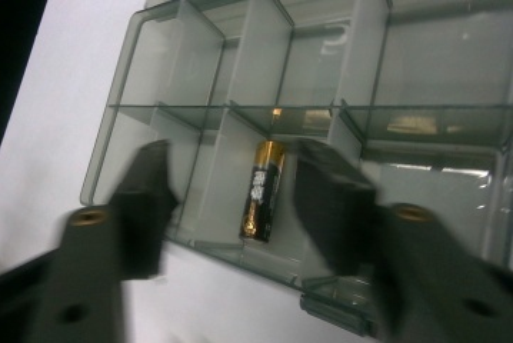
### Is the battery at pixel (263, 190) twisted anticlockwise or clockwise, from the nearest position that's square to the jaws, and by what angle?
11 degrees clockwise

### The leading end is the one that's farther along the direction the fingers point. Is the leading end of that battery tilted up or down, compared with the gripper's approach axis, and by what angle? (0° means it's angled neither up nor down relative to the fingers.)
66 degrees up

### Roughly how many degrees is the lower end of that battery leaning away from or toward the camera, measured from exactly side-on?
5 degrees toward

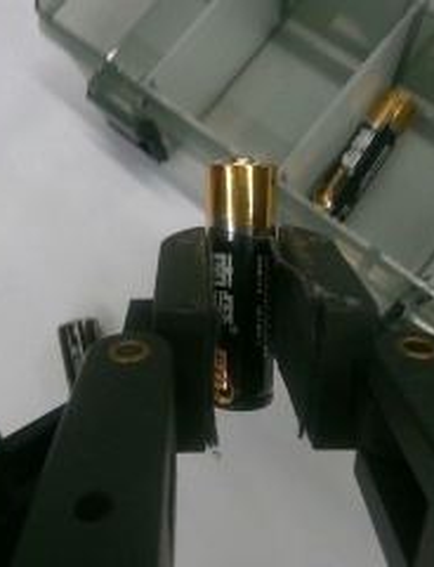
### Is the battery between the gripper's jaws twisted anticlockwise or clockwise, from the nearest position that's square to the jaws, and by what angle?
3 degrees anticlockwise

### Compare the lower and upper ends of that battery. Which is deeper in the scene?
Lower

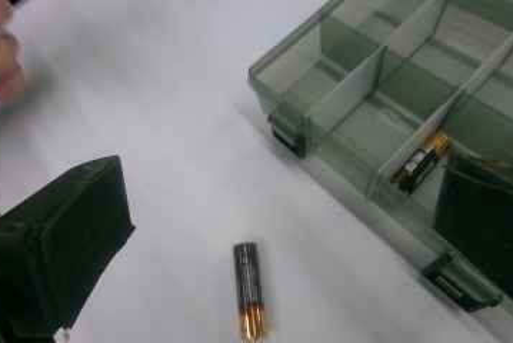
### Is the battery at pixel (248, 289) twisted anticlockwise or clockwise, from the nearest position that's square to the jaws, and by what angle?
9 degrees anticlockwise

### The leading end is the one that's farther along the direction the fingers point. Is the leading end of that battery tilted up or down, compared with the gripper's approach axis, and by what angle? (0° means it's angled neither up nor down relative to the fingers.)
48 degrees up

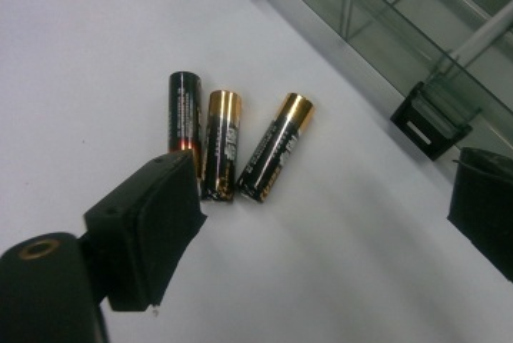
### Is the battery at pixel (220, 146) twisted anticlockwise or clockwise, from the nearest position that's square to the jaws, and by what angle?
4 degrees clockwise

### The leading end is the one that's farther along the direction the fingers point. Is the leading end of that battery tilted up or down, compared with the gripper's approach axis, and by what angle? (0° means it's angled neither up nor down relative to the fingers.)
62 degrees up

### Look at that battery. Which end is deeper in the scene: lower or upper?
Upper

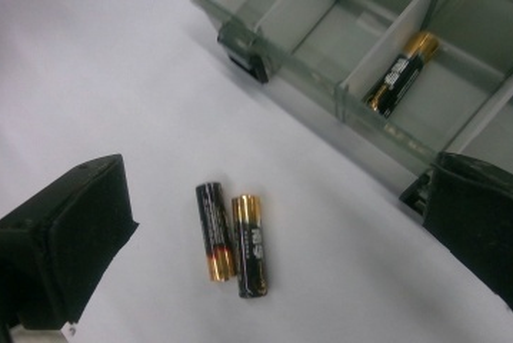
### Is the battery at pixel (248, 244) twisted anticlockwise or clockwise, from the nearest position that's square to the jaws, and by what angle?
6 degrees anticlockwise

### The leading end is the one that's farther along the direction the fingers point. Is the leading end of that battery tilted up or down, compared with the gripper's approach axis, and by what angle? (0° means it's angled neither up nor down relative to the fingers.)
63 degrees up

